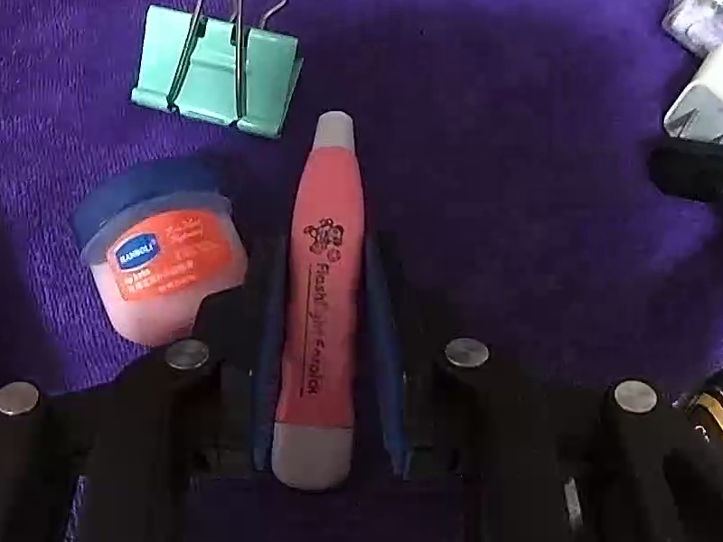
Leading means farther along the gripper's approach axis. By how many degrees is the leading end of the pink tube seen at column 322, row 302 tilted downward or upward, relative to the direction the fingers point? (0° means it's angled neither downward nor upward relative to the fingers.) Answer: 43 degrees up
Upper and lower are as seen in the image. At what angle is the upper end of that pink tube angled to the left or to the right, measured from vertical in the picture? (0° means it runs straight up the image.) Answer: 4 degrees right
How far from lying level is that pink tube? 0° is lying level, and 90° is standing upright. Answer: 1 degree
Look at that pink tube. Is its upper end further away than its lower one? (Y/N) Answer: Y
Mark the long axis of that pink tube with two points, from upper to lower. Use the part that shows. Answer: column 335, row 112 and column 307, row 490
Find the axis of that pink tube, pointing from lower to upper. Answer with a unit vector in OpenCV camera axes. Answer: (0.04, -0.97, 0.25)
